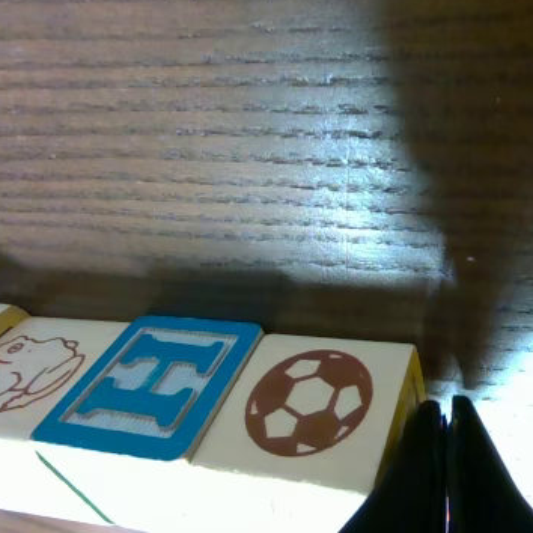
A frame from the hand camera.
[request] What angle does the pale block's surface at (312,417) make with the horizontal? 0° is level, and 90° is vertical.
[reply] 83°
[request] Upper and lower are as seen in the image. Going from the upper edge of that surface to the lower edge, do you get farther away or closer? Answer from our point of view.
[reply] closer
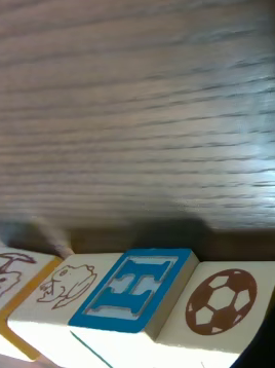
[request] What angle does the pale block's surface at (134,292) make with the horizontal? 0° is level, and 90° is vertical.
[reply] 84°
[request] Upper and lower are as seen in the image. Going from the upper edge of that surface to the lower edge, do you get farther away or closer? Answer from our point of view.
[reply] closer
